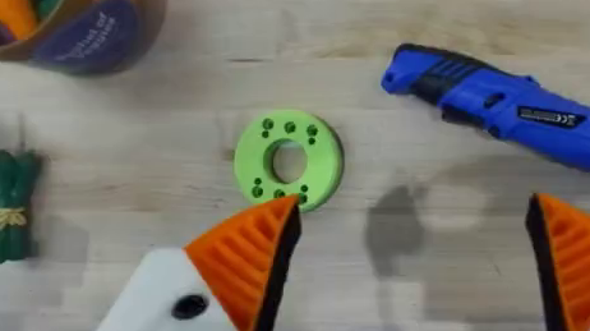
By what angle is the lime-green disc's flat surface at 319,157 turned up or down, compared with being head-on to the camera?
up by 6°

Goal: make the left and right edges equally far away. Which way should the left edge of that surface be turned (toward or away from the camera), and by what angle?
turn it toward the camera by 14°

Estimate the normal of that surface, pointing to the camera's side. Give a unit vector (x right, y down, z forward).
[-0.30, -0.08, -0.95]

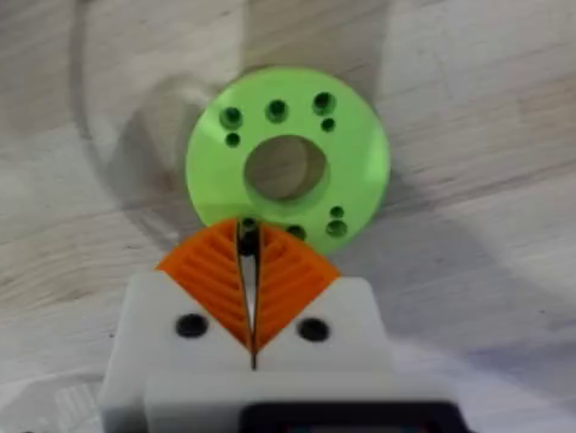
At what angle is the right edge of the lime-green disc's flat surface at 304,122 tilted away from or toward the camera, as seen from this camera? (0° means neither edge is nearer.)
away by 5°

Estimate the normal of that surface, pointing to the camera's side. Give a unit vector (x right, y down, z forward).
[0.05, 0.41, -0.91]

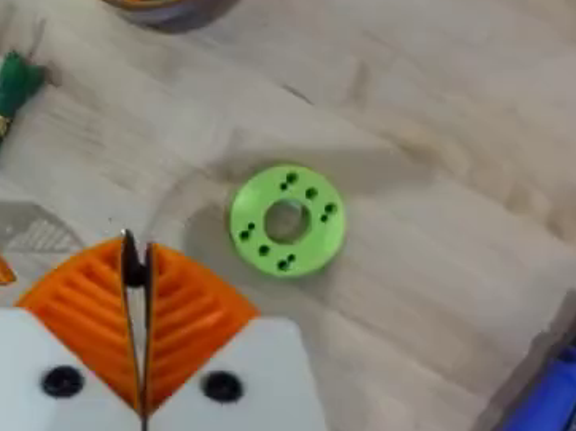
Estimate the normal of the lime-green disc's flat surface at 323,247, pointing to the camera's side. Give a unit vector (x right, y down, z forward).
[0.13, 0.07, -0.99]

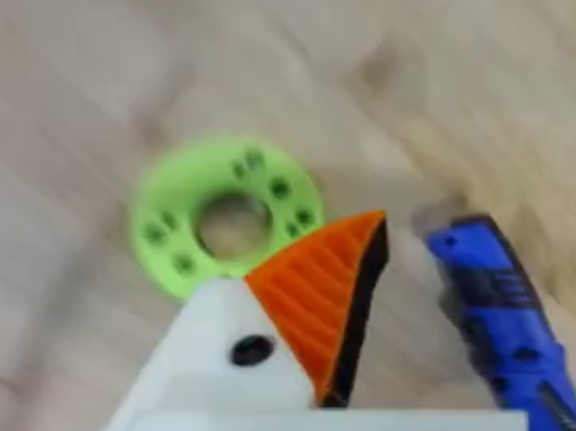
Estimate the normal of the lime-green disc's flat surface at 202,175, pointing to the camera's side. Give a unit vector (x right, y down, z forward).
[0.09, 0.08, -0.99]

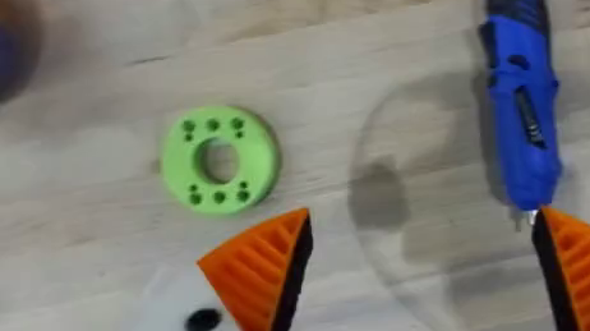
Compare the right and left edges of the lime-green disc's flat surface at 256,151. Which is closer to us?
right

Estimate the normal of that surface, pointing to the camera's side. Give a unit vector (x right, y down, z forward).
[-0.22, 0.04, -0.97]

